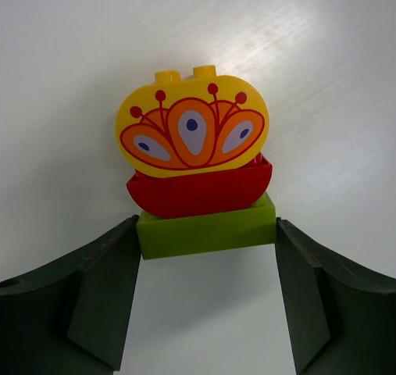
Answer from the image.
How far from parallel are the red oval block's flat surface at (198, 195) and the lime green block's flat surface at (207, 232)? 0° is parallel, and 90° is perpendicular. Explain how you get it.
Normal (right, down, forward): (0.00, 0.43, -0.90)
Other normal: (0.01, 0.30, -0.95)
Result: 8 deg

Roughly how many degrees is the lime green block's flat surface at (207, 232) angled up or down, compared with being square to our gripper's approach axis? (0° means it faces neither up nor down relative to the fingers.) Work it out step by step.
Normal (right, down, forward): (0.01, 0.30, -0.95)
Fingers: (0.04, -0.76, 0.64)
Result: up by 32 deg

